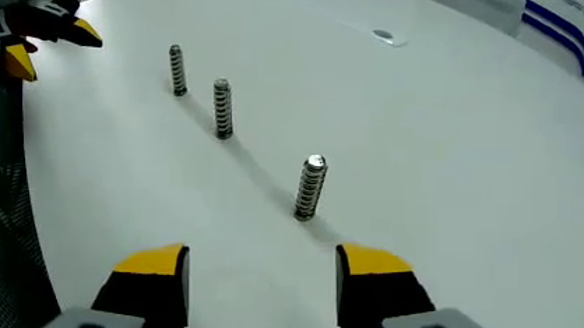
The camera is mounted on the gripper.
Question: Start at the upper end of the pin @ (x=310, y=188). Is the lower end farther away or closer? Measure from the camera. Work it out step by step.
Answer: Ends: lower (x=301, y=221); upper (x=318, y=155)
Axis, upper to lower (right, down, forward): (-0.11, 0.69, 0.71)
Result: Farther away.

